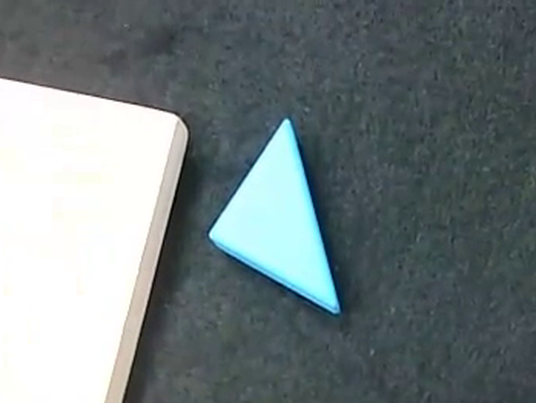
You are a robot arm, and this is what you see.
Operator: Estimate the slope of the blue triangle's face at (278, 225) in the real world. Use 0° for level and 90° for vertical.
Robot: 1 deg
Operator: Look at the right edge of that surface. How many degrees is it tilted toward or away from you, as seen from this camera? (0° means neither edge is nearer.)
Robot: toward by 10 deg
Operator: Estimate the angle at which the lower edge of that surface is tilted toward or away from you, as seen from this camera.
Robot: toward by 19 deg
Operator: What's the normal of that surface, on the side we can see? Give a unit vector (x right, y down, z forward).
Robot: (-0.17, -0.35, -0.92)
